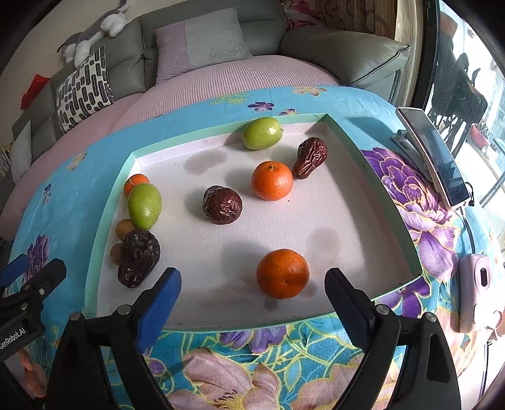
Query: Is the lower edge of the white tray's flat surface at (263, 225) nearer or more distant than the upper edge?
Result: Nearer.
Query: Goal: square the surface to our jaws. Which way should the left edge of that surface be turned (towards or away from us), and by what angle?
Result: Turn it 7° towards us.
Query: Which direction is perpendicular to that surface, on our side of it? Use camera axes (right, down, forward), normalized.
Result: [-0.12, -0.59, -0.80]
